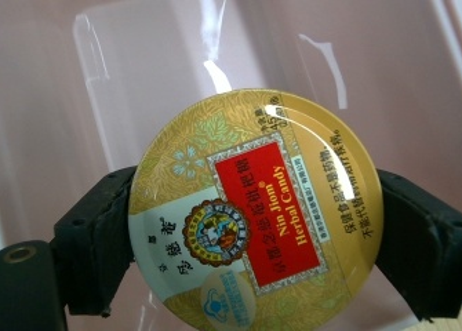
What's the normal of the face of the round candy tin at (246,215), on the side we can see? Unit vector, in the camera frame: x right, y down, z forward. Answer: x=0.04, y=0.02, z=-1.00
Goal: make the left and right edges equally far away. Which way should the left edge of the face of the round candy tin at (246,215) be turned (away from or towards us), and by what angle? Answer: Turn it away from us by 5 degrees
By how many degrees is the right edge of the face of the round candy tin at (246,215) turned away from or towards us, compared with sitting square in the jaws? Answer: 0 degrees
